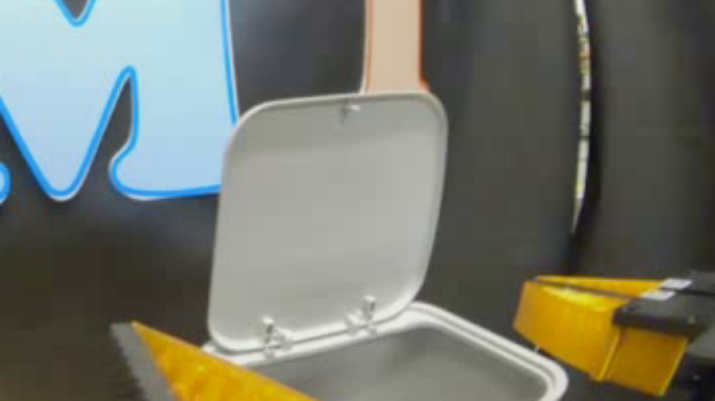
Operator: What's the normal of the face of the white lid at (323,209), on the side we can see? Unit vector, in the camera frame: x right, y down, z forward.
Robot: (0.61, 0.27, -0.75)
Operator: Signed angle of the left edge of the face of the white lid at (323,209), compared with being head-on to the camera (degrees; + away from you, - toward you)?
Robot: -36
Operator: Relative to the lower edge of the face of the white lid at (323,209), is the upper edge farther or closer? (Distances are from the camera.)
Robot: closer
